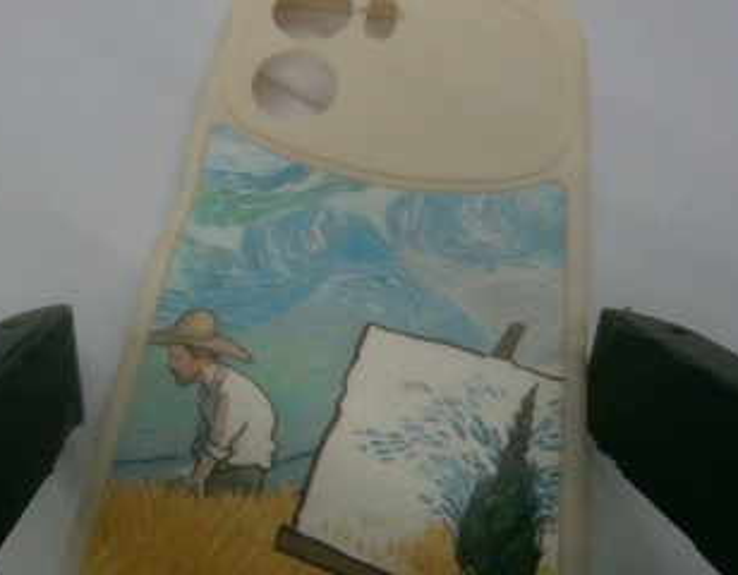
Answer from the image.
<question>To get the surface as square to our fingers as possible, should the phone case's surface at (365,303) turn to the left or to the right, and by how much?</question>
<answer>turn it right by 3 deg</answer>
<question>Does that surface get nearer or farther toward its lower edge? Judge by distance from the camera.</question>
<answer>nearer</answer>
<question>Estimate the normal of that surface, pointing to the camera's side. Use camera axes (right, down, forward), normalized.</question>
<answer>(0.13, -0.33, -0.94)</answer>
